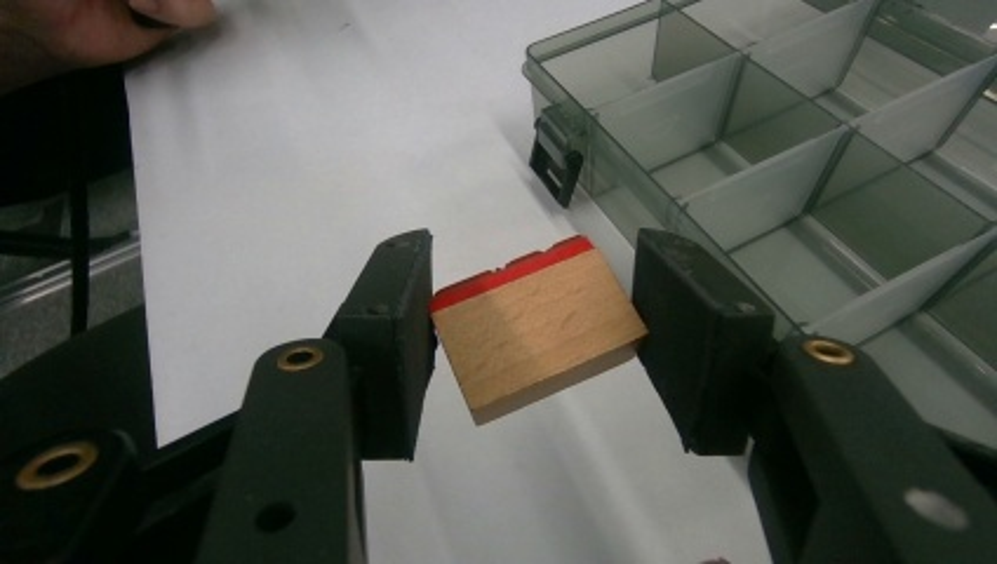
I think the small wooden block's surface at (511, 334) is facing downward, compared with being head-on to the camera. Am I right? no
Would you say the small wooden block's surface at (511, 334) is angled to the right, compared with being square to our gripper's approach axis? no
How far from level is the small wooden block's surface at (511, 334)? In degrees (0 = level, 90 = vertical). 16°
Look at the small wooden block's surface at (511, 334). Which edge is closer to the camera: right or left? right
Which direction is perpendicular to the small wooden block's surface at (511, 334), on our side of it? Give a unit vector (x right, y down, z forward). (-0.29, -0.34, -0.90)
